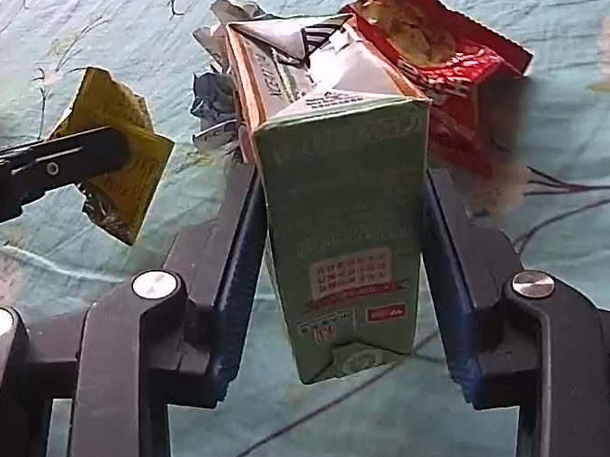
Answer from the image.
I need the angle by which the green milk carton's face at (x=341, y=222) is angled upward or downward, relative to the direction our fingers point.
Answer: 3 deg downward
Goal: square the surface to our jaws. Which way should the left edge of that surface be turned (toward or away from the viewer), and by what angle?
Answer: turn it 9 deg away from the viewer
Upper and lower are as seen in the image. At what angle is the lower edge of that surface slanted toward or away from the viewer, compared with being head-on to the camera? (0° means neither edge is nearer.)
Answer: 37 deg away from the viewer
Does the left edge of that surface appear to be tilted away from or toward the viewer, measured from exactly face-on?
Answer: toward the viewer
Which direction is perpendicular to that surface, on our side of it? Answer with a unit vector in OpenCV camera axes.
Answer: (0.12, 0.60, -0.79)
